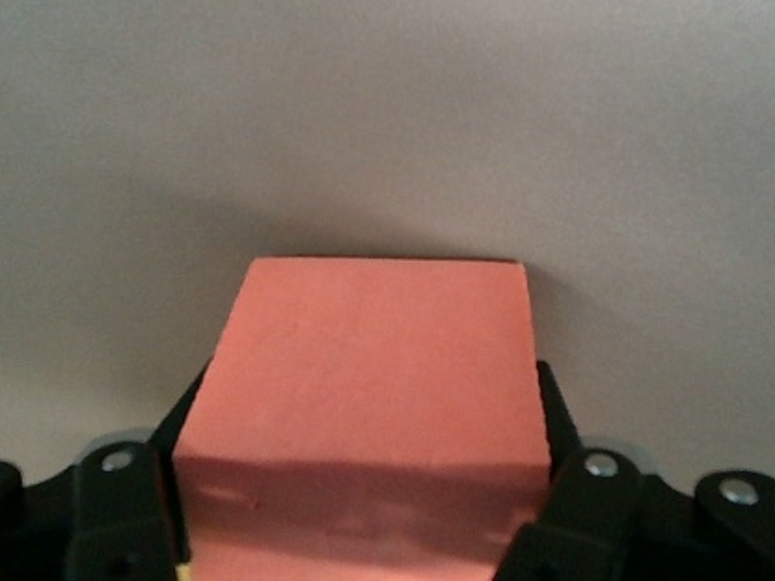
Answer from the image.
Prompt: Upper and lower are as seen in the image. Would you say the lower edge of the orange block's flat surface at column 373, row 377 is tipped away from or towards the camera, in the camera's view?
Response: towards

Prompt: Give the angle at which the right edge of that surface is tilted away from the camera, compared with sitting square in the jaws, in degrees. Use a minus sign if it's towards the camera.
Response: 2

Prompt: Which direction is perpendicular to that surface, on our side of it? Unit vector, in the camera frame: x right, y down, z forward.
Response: (-0.01, -0.80, -0.61)

